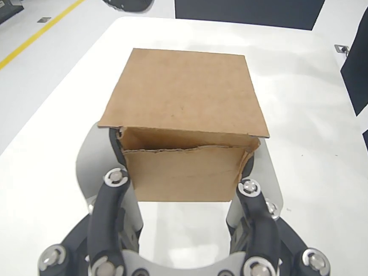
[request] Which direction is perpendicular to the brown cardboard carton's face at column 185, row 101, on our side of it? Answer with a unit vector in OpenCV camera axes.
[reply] (0.03, -0.65, -0.76)
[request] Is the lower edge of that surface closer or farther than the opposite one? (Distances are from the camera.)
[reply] closer
